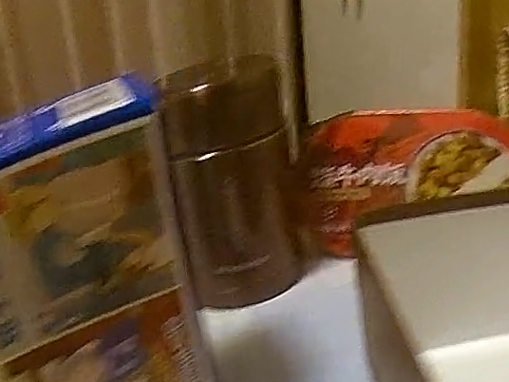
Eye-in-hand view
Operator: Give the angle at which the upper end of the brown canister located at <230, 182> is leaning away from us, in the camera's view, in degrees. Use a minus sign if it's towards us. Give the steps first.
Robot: Ends: upper <213, 61>; lower <254, 303>
Axis, lower to upper (right, down, forward): x=-0.19, y=-0.95, z=-0.26
Result: -14
